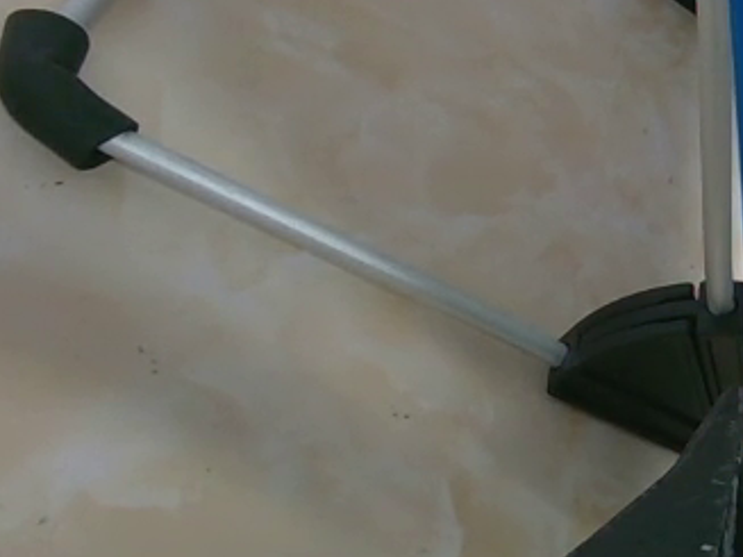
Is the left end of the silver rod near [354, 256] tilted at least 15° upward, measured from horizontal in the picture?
yes

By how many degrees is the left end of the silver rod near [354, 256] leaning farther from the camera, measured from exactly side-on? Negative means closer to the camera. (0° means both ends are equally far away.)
-7

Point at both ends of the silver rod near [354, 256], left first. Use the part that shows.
[107, 139] and [564, 356]

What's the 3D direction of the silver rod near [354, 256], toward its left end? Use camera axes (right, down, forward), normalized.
[-0.89, -0.44, -0.13]

